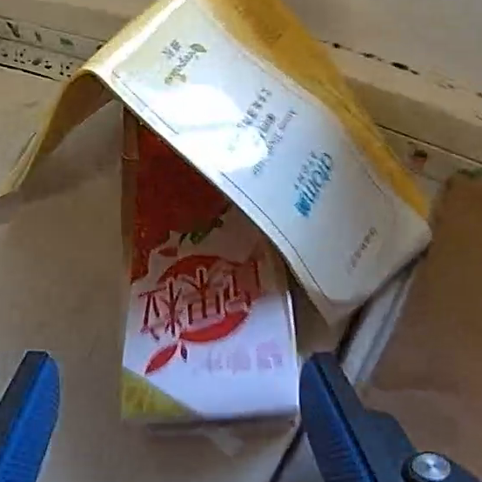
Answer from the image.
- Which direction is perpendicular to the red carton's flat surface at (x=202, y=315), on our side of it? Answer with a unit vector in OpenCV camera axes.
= (-0.03, -0.48, -0.88)
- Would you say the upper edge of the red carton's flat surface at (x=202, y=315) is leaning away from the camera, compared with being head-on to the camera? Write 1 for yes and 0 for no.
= 1
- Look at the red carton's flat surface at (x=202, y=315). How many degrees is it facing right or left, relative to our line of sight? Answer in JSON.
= {"direction": "left", "degrees": 5}
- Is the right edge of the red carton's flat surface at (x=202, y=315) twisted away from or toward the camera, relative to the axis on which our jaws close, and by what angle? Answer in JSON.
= {"direction": "toward", "degrees": 8}
